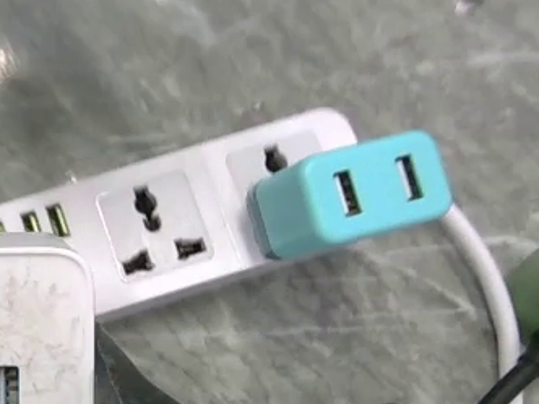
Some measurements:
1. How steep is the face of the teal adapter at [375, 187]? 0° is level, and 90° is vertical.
6°
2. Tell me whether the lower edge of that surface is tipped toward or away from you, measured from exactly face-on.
Toward me
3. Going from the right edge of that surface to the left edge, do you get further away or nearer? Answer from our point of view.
Nearer
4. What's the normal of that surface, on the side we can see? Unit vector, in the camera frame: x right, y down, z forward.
x=0.33, y=-0.20, z=-0.92
